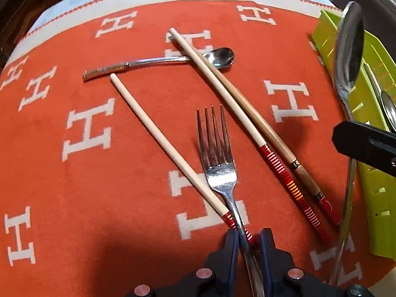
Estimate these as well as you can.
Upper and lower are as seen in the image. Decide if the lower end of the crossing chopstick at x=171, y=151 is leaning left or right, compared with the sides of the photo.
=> Right
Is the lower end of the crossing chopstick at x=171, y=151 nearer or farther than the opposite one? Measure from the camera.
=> Nearer
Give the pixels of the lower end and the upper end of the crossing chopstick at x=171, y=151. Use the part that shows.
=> x=237, y=225 and x=110, y=74
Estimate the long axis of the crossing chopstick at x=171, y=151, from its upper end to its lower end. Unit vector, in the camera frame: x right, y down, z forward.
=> (0.64, 0.72, -0.25)
